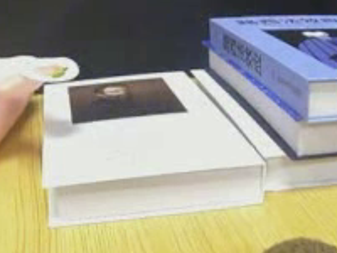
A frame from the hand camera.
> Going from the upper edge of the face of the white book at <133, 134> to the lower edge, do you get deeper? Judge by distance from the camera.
No.
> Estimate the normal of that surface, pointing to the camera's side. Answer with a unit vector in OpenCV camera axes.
[-0.05, -0.92, -0.38]
